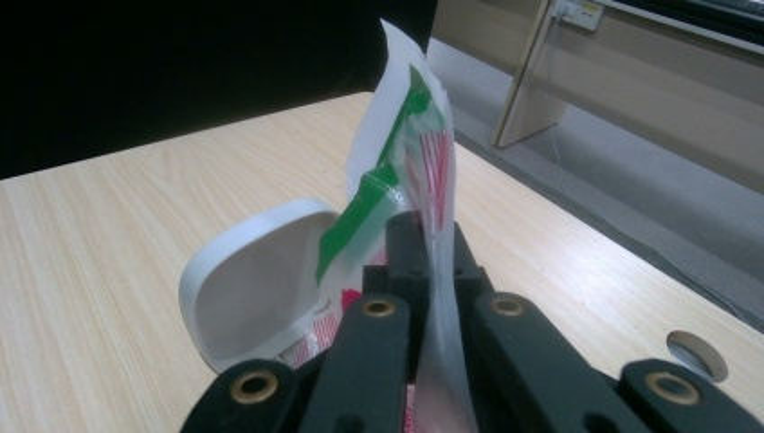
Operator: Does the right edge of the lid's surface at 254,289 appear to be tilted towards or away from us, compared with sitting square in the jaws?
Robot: Away from us
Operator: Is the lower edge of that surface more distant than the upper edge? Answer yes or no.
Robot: Yes
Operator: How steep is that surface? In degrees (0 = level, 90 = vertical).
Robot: 89 degrees
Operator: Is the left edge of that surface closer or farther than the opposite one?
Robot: Closer
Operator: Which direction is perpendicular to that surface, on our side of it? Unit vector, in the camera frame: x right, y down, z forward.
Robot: (0.72, 0.54, -0.44)
